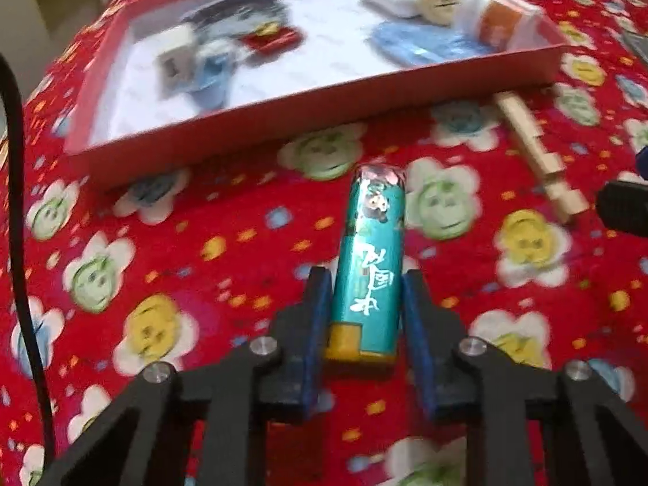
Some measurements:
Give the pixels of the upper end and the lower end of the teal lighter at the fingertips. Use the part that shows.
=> 381,164 and 360,364
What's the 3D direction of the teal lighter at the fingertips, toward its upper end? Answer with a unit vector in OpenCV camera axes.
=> (0.16, -0.90, 0.42)
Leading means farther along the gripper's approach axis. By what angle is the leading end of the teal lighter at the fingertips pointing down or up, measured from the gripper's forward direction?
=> 40 degrees up
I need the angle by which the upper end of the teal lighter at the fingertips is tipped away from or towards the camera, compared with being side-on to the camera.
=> 24 degrees away
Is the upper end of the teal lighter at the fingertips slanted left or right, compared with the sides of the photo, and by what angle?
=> 6 degrees right
